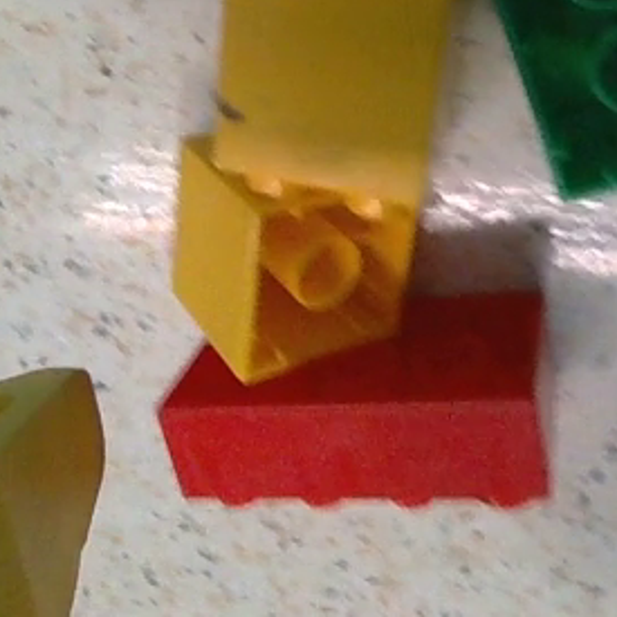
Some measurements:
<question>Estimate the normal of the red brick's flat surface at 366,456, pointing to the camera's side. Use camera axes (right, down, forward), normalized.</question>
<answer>(-0.26, 0.56, -0.78)</answer>
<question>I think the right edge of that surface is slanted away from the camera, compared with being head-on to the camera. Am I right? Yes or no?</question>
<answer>No</answer>
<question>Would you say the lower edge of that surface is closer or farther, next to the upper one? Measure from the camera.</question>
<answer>Farther</answer>
